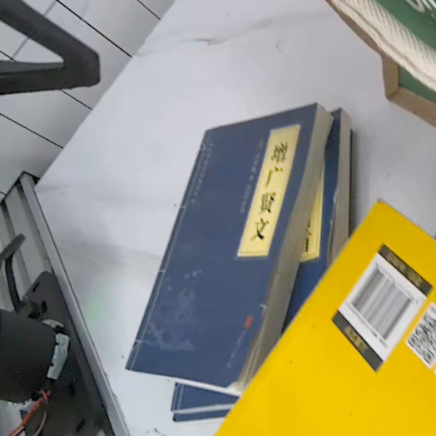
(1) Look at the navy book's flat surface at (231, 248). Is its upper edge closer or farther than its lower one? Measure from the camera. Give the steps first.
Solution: Normal (right, down, forward): x=-0.73, y=-0.41, z=-0.55
Result: farther
